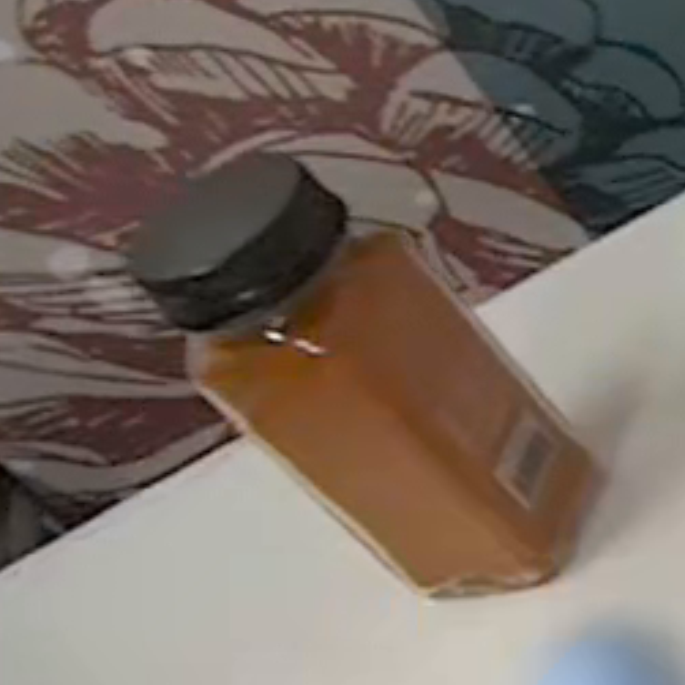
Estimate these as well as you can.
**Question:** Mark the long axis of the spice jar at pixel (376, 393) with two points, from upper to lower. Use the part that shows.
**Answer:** (181, 190) and (552, 575)

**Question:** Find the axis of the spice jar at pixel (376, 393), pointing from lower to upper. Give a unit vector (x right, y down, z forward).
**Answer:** [-0.60, -0.69, -0.41]

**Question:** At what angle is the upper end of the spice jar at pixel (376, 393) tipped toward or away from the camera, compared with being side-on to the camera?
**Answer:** 26 degrees toward

